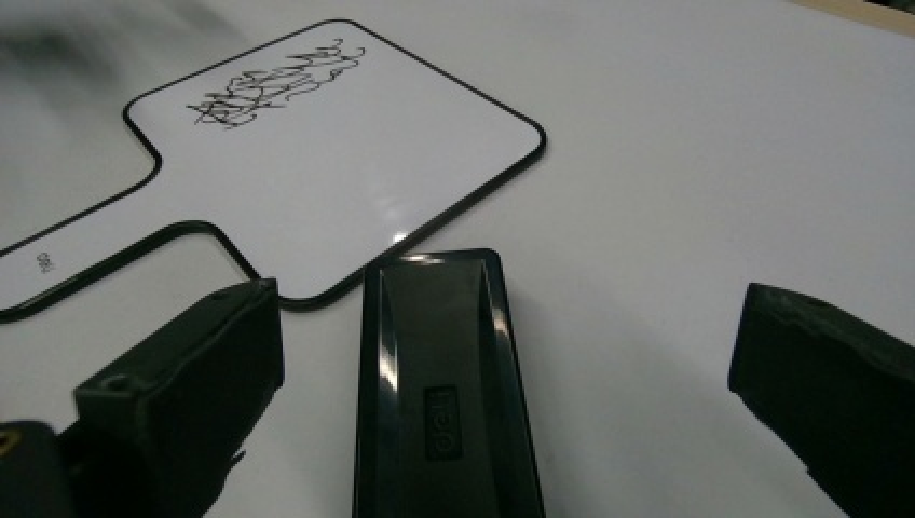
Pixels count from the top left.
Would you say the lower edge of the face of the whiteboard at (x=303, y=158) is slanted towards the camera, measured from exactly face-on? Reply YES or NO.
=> YES
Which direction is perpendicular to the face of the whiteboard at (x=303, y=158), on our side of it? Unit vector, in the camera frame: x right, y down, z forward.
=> [-0.04, -0.62, -0.79]
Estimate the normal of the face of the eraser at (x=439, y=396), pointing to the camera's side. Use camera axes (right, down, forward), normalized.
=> [-0.05, -0.61, -0.79]
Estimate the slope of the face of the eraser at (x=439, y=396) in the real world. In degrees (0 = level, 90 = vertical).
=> 1°
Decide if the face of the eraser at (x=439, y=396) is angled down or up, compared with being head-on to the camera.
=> Up
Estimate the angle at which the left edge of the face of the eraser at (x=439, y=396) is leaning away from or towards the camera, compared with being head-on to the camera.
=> Away by 5°
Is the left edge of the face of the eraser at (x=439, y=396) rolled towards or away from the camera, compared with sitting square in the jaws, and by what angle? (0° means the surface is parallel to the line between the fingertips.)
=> Away by 3°
